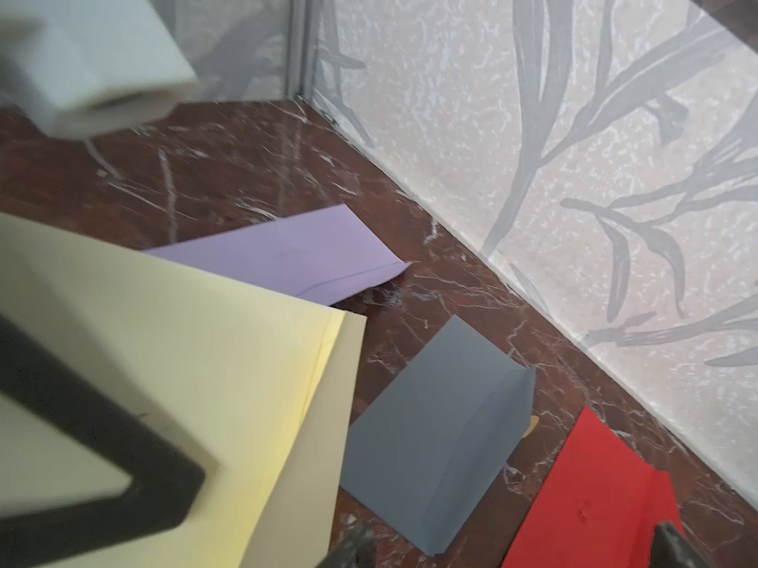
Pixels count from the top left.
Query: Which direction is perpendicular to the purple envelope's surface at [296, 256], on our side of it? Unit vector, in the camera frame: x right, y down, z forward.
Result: x=0.22, y=-0.69, z=-0.69
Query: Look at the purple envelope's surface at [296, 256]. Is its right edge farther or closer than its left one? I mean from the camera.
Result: Farther.
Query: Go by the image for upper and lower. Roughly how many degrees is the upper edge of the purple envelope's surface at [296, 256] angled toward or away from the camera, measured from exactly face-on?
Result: Away from the camera by 47°.
